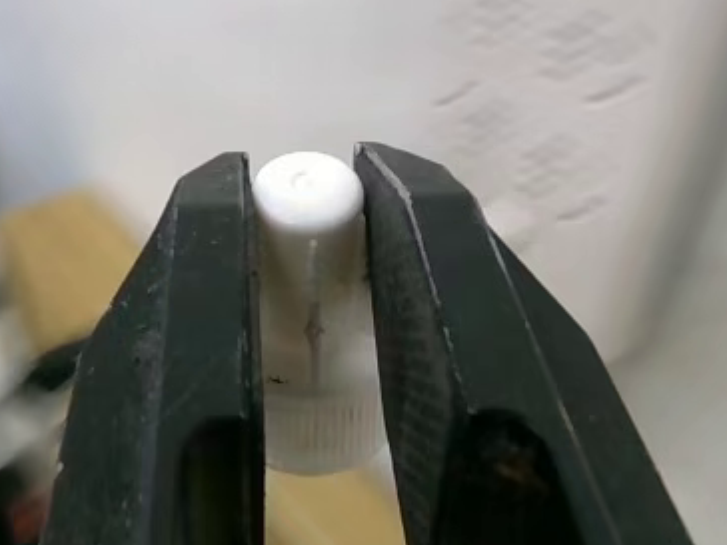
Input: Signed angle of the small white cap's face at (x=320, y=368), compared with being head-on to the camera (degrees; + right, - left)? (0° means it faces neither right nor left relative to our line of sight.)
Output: 11
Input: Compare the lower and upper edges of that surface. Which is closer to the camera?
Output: the upper edge
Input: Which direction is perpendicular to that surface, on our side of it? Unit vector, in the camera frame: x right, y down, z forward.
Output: (0.20, 0.54, -0.81)
